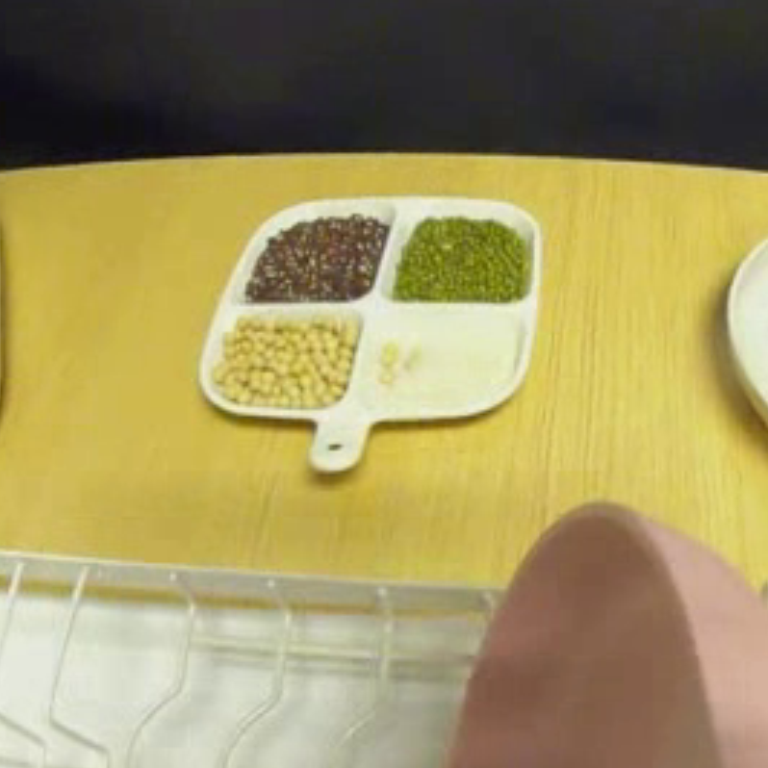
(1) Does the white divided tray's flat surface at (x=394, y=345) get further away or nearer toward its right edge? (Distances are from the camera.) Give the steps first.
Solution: Normal (right, down, forward): x=-0.16, y=-0.62, z=-0.77
Result: nearer
